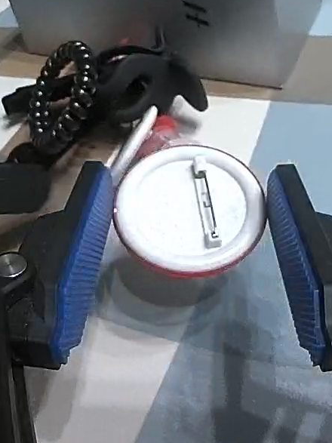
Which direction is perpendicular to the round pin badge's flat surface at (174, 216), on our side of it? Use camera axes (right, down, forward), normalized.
[-0.04, -0.37, -0.93]
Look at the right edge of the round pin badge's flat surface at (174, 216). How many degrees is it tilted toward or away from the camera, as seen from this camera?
Toward by 1°.
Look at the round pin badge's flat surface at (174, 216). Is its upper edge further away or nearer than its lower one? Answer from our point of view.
Further away.
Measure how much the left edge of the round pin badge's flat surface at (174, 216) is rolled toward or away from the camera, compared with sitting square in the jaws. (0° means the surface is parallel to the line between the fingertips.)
0°.
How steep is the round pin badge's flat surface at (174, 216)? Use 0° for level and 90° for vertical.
19°.
